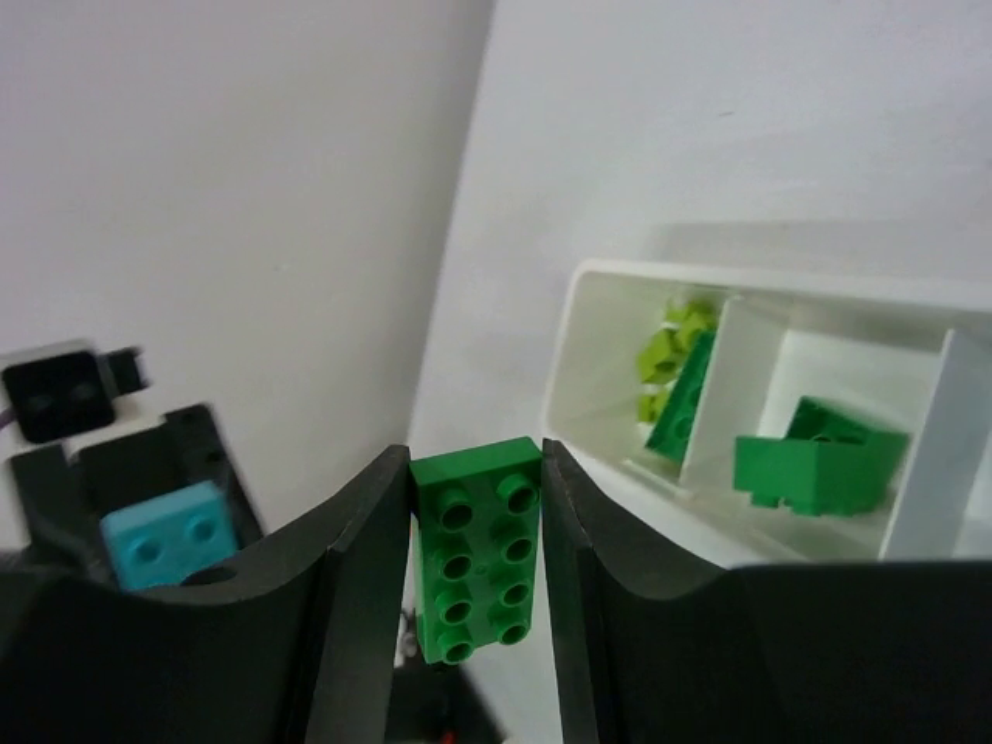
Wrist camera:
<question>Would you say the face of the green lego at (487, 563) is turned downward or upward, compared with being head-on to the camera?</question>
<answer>Downward</answer>
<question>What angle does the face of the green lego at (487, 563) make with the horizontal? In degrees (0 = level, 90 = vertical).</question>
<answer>87°</answer>
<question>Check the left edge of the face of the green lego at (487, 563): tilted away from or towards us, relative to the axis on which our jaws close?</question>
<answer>Towards us</answer>
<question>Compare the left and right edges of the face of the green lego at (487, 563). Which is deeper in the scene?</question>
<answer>The right edge</answer>
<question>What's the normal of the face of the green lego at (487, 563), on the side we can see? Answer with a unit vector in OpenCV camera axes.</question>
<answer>x=0.30, y=0.41, z=-0.86</answer>
